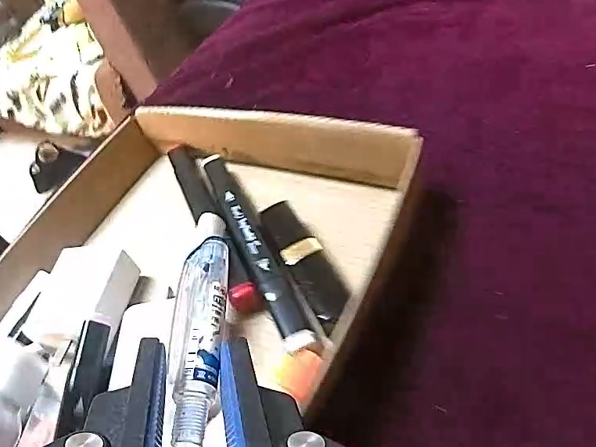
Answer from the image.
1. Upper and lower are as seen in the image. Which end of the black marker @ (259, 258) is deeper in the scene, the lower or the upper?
the upper end
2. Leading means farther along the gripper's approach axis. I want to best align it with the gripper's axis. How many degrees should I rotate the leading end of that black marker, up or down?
turn it down by 26 degrees
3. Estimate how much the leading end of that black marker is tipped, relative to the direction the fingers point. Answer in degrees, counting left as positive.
15
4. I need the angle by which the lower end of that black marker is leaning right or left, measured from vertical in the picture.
right by 27 degrees
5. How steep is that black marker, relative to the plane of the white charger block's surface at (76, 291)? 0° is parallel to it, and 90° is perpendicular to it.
1 degree
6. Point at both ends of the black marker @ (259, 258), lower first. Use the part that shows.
(308, 357) and (208, 159)
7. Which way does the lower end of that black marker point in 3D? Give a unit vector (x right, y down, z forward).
(0.40, 0.61, -0.68)
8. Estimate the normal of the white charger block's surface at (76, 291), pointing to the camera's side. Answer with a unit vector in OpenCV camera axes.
(-0.23, -0.65, -0.73)
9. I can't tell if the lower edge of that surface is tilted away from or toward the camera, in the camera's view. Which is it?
toward the camera
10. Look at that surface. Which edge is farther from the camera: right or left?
the left edge
